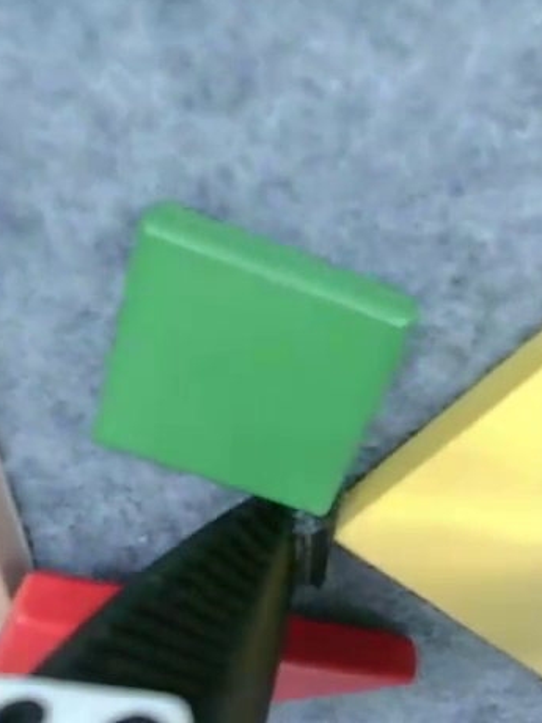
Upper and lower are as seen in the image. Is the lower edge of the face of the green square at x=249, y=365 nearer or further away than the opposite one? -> further away
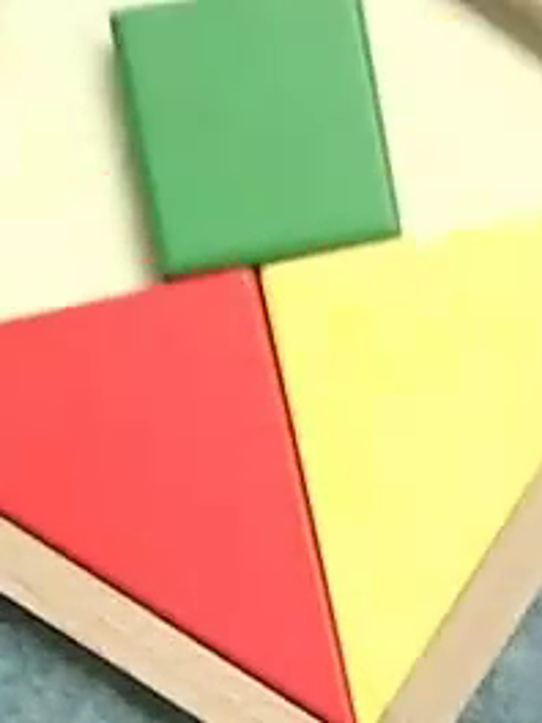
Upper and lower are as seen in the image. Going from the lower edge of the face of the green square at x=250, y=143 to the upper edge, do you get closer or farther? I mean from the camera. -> farther
